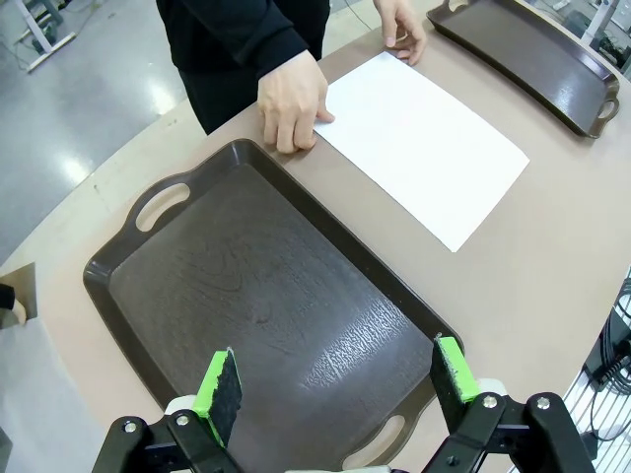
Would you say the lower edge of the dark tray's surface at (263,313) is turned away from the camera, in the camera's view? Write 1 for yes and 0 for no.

0

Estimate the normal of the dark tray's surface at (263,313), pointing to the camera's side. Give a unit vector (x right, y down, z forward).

x=-0.02, y=-0.36, z=-0.93

